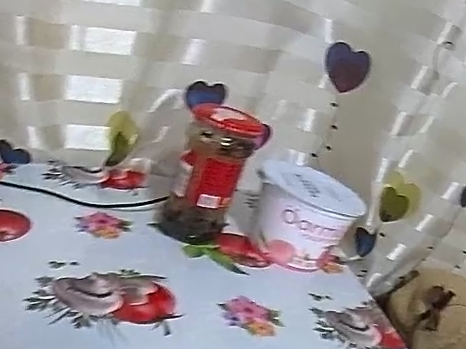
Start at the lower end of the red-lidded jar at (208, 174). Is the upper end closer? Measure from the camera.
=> Yes.
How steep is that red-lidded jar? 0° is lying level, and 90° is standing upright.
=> 88 degrees.
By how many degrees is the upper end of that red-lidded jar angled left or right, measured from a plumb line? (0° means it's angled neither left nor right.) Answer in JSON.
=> {"direction": "right", "degrees": 2}
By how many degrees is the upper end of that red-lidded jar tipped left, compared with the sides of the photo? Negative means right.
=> -22
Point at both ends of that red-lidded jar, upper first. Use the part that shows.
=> (235, 108) and (182, 241)
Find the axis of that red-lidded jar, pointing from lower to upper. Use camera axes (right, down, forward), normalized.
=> [0.35, -0.87, -0.34]
